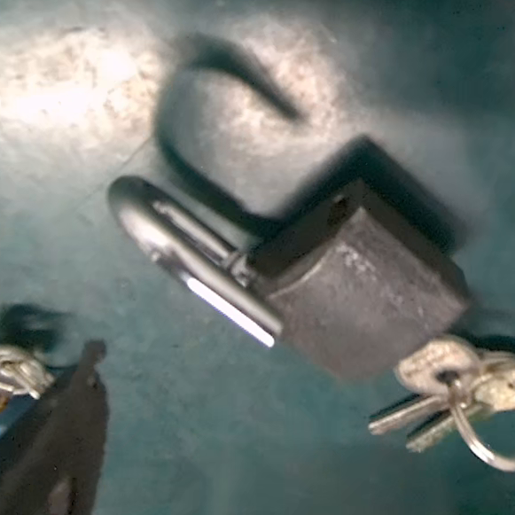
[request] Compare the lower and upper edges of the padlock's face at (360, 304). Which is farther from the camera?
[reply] the lower edge
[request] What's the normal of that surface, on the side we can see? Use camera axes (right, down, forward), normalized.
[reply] [-0.09, 0.72, -0.68]
